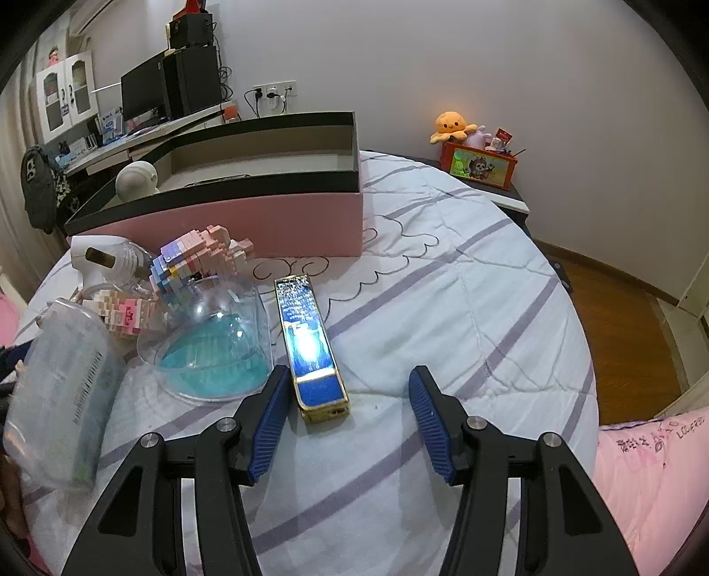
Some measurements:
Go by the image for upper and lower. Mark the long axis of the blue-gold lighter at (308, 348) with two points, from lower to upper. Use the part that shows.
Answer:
(327, 420) and (291, 275)
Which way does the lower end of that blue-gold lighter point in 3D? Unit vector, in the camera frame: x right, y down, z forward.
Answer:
(0.30, 0.61, -0.73)
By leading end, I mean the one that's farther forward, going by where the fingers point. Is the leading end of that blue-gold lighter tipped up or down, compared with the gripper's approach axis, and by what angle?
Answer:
28 deg up
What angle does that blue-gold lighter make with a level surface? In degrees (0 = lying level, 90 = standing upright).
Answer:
6 deg
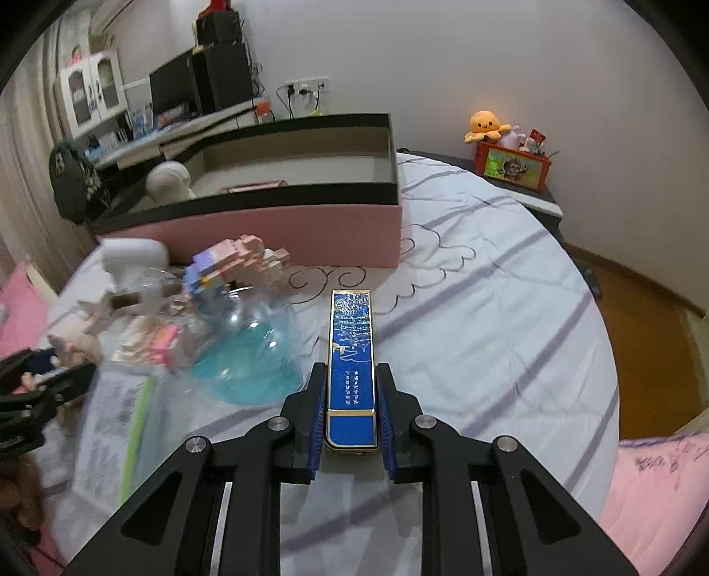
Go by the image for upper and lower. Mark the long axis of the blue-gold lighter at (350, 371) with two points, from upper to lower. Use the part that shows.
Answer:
(351, 290) and (350, 451)
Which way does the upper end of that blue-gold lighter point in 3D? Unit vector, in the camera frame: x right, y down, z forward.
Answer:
(0.00, -0.69, 0.73)
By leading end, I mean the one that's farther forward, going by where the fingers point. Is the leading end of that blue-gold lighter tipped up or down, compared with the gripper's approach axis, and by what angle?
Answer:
32 deg up
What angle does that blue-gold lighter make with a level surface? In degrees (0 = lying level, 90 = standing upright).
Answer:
3 deg
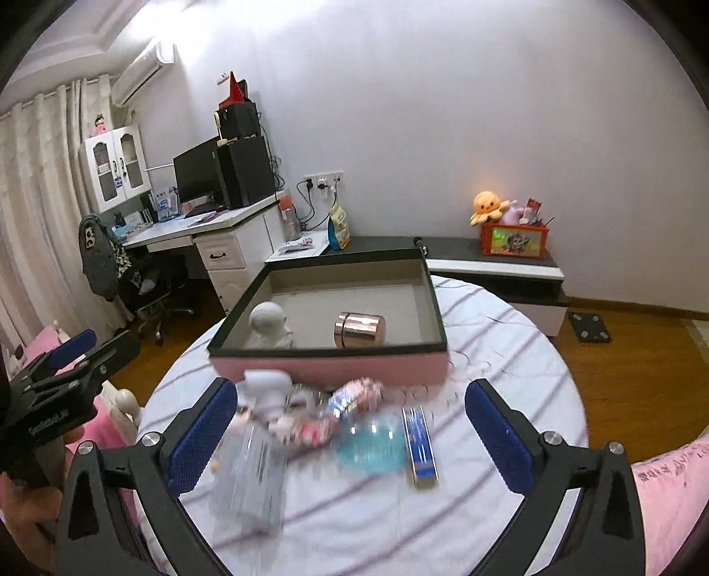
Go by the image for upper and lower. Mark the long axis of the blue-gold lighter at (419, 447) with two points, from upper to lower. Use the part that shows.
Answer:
(411, 406) and (427, 488)
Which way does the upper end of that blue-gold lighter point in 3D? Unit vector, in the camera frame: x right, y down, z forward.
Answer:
(-0.04, -0.47, 0.88)
